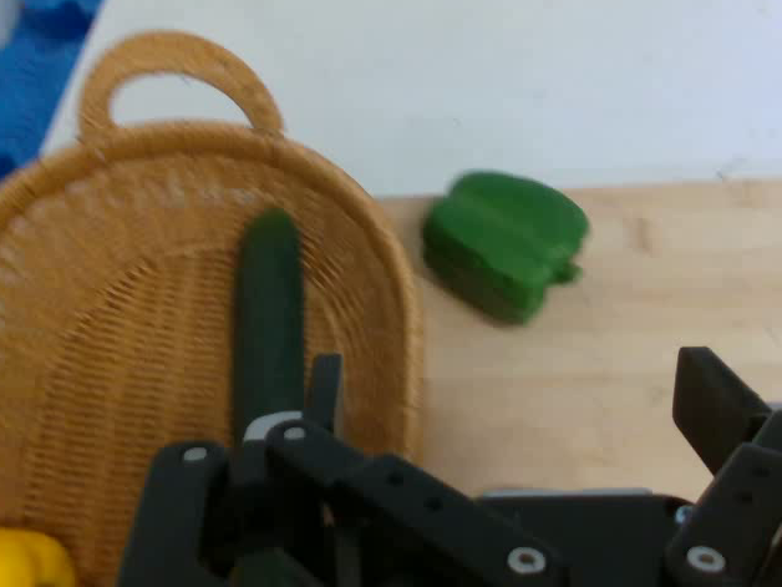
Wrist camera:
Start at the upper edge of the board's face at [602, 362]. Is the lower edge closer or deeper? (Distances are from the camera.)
closer
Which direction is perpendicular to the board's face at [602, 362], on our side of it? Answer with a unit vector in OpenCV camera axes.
(-0.07, -0.37, -0.93)
